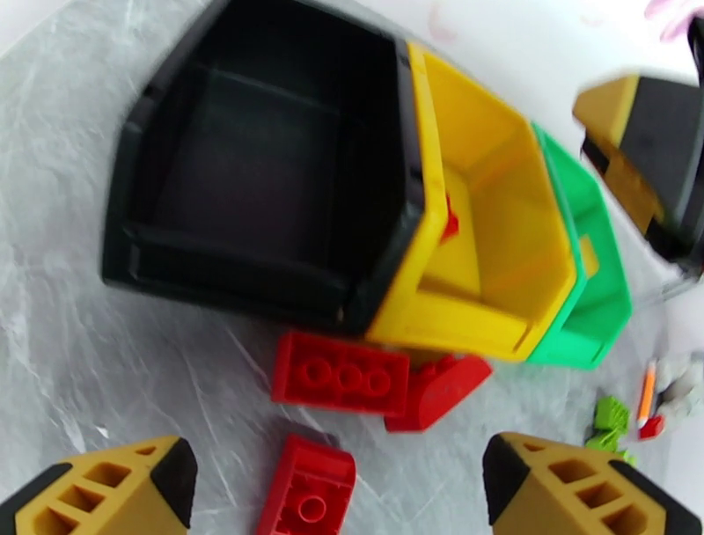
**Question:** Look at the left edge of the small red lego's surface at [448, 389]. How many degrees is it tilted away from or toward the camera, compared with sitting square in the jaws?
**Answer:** 26 degrees toward the camera.

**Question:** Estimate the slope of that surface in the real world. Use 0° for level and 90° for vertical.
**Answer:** 0 degrees.

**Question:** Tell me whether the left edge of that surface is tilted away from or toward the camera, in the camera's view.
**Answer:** Toward the camera.

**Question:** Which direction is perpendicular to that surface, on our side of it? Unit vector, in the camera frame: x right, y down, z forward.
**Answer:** (0.46, -0.35, -0.81)

